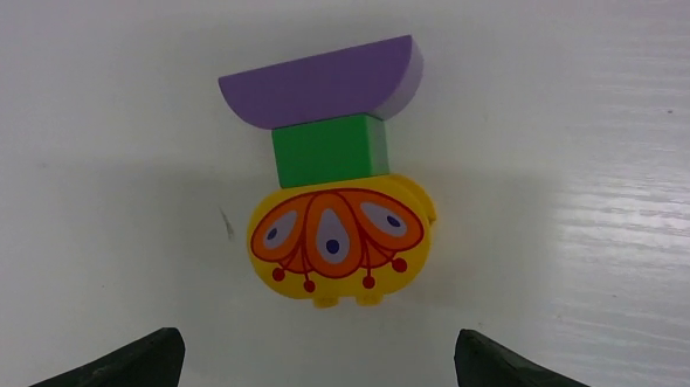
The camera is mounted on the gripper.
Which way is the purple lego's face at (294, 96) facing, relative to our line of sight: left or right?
left
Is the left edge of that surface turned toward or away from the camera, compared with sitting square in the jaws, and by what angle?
away from the camera by 17 degrees
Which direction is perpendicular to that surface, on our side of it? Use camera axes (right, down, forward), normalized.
(-0.28, 0.07, -0.96)
